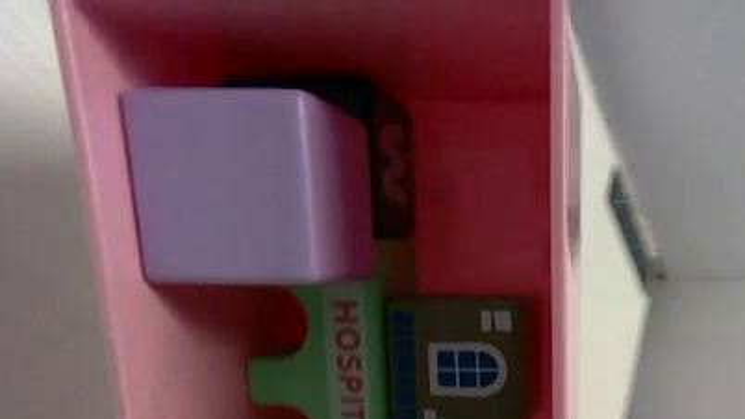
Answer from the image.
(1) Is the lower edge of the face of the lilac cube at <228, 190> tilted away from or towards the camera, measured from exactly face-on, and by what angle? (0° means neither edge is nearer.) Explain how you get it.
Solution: Normal (right, down, forward): (-0.34, -0.07, -0.94)
Result: Towards the camera by 5 deg
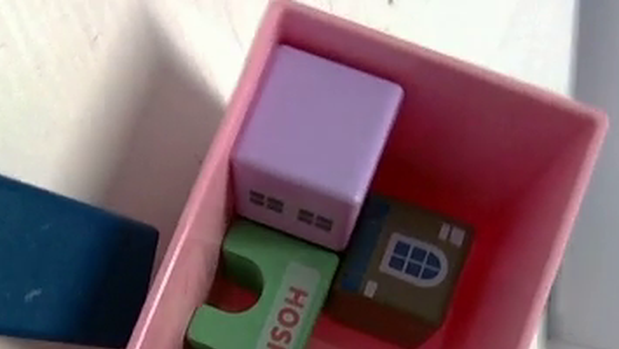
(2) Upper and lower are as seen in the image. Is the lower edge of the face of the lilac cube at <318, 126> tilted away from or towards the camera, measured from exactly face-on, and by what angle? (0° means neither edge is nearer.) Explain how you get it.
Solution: Normal (right, down, forward): (0.09, -0.44, -0.89)
Result: Towards the camera by 30 deg
